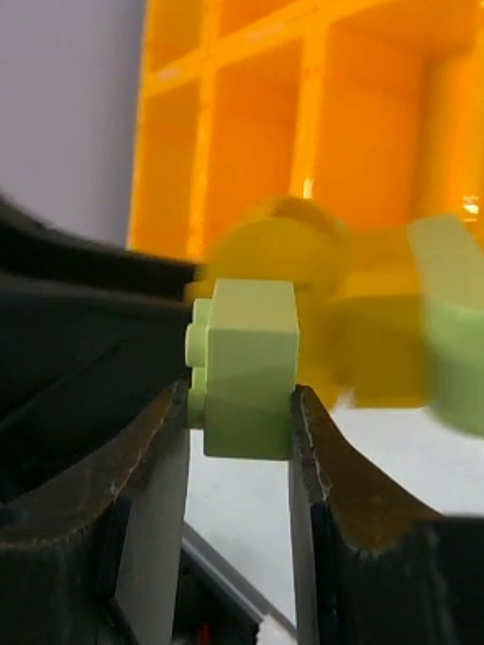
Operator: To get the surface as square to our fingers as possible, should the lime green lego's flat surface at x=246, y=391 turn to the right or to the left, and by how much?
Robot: Turn it 1 degree right
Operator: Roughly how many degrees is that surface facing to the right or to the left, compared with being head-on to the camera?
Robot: 4 degrees left
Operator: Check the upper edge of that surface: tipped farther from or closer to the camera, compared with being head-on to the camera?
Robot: Closer
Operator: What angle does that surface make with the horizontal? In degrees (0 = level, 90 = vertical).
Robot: 56 degrees
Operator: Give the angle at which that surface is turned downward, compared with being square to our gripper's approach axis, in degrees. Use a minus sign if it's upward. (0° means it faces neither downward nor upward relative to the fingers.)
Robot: -32
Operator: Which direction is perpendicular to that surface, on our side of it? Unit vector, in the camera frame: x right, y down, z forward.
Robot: (-0.07, 0.32, -0.95)
